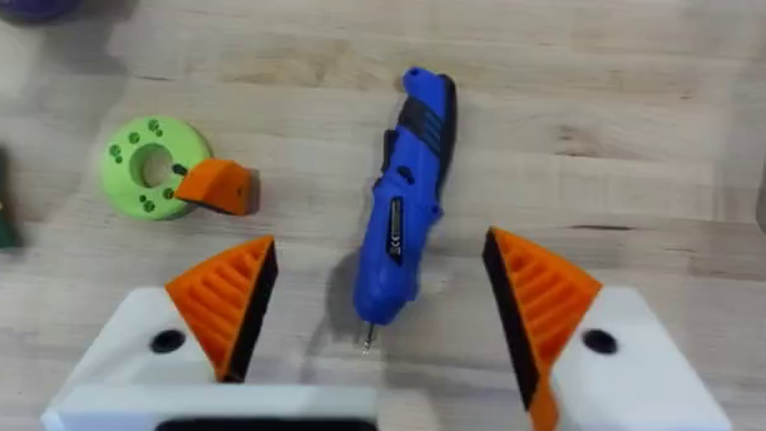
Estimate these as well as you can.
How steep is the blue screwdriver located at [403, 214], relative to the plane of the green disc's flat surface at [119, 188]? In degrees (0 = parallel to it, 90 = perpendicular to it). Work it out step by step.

Ends: upper [439, 72]; lower [367, 353]
Axis, lower to upper (right, down, forward): (0.25, -0.95, 0.16)
Other normal: (-0.02, -0.12, -0.99)
Result: 3 degrees.

